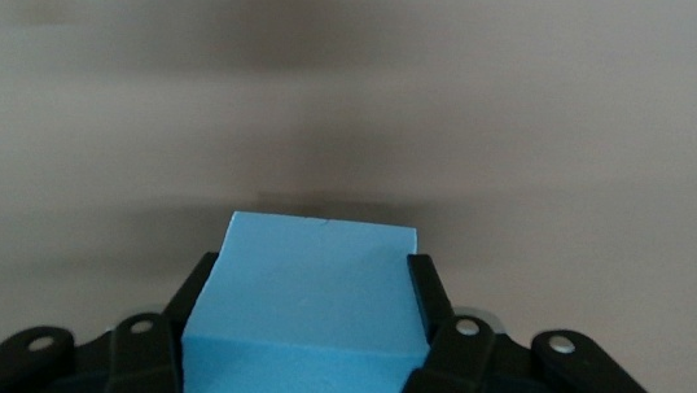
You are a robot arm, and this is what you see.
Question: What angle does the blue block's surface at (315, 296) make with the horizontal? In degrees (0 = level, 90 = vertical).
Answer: 86°.

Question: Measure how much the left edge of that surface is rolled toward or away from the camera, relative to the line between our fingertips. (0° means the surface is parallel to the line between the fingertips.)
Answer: Toward by 6°.

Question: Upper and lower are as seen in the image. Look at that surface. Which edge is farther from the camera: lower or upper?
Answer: Upper.

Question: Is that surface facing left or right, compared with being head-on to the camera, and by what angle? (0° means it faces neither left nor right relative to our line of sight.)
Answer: Right by 4°.

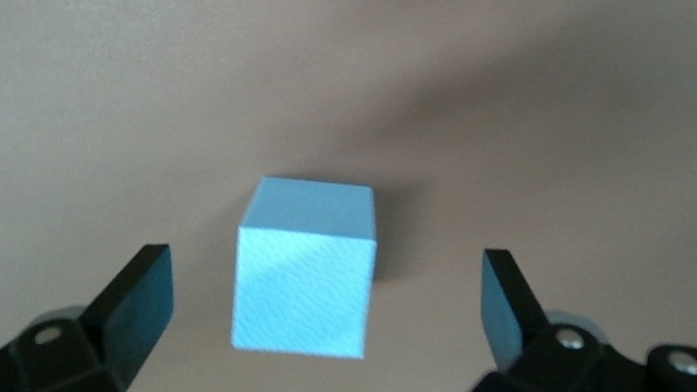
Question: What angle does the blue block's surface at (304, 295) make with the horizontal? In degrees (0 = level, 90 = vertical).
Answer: 5°.

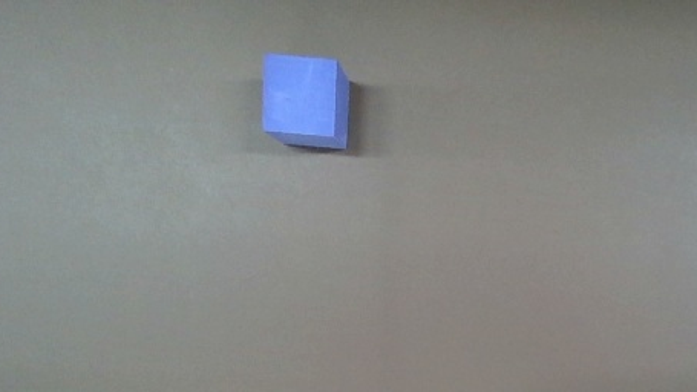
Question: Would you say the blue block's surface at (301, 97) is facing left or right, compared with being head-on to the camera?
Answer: Left.

